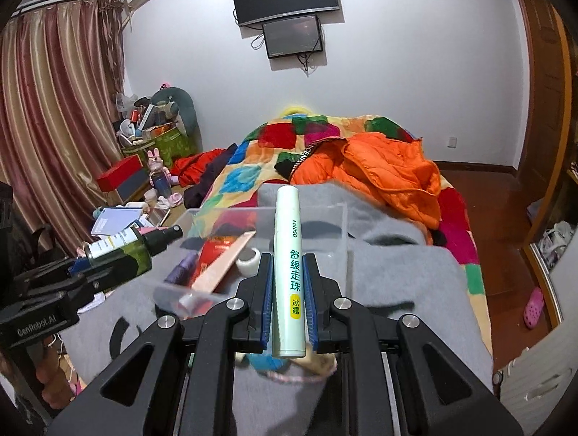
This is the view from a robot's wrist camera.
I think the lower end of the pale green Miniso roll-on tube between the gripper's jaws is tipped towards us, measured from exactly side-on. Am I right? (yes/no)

yes

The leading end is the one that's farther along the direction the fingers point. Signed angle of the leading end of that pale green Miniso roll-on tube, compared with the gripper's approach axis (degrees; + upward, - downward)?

32

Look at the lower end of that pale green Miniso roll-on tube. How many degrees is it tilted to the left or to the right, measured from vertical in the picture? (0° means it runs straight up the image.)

right by 1 deg

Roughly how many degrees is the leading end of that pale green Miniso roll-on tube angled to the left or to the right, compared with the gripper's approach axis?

left by 1 deg

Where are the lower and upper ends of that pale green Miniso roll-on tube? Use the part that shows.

(290, 358) and (286, 185)

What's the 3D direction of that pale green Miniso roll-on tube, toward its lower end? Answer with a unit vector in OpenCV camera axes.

[0.02, 0.76, -0.65]

